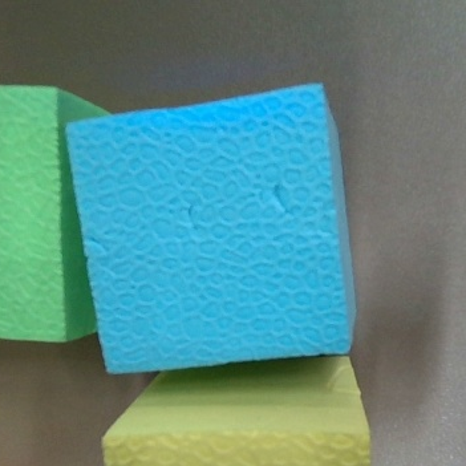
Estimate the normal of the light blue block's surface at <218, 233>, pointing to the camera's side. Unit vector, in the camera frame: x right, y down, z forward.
[-0.23, -0.01, -0.97]
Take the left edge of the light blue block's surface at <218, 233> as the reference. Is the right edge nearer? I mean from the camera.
yes
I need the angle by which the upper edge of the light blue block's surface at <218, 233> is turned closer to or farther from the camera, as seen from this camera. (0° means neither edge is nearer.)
1 degree farther
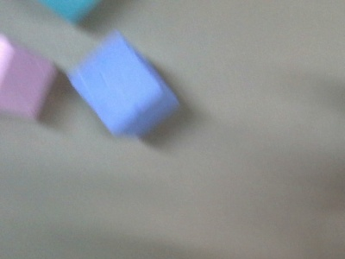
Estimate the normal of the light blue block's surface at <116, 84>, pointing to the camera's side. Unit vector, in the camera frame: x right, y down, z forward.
[-0.27, -0.11, -0.96]
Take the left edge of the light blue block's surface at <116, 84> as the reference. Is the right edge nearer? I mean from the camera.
yes
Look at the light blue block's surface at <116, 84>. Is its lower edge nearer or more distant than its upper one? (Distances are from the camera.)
nearer
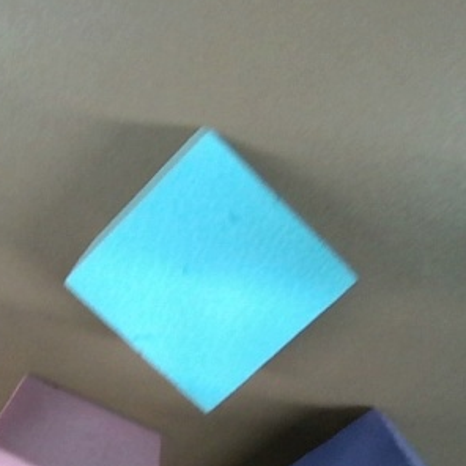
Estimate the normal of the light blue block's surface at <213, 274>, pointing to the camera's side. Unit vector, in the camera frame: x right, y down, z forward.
[0.09, 0.16, -0.98]
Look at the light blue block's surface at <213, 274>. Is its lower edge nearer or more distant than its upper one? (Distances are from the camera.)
more distant
